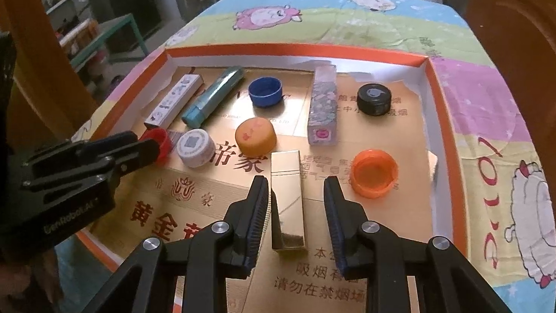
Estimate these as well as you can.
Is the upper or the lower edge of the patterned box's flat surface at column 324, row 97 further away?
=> upper
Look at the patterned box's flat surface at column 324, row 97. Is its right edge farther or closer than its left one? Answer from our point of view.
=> closer
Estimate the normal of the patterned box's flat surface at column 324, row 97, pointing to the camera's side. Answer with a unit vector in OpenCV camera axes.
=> x=-0.23, y=-0.61, z=-0.76
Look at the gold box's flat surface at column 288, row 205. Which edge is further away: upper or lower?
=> upper
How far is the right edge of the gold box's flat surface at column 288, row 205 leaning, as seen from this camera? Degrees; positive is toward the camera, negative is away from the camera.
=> 7
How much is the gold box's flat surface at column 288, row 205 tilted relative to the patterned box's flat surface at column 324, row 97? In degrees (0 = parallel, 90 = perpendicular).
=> 11°
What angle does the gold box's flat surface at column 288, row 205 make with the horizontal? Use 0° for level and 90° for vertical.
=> 6°
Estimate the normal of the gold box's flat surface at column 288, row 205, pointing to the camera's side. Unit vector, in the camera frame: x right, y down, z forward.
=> x=-0.15, y=-0.48, z=-0.87
